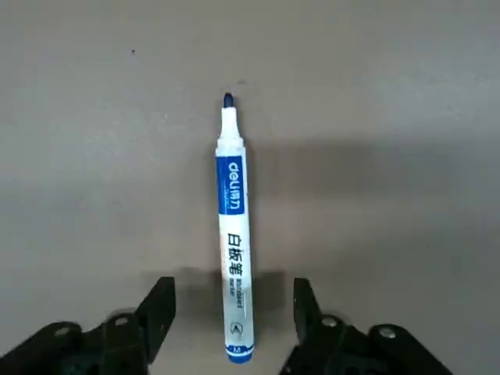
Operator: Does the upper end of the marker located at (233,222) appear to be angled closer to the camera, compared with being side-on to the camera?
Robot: yes
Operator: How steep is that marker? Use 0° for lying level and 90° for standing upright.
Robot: 1 degree
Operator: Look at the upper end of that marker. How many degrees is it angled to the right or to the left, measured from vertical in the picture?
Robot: 3 degrees left
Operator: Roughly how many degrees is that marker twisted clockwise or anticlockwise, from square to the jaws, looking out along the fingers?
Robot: 2 degrees anticlockwise
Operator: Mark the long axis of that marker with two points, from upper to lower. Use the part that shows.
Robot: (227,93) and (240,363)
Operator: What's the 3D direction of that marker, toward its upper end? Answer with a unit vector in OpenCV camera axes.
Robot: x=-0.04, y=-1.00, z=-0.09
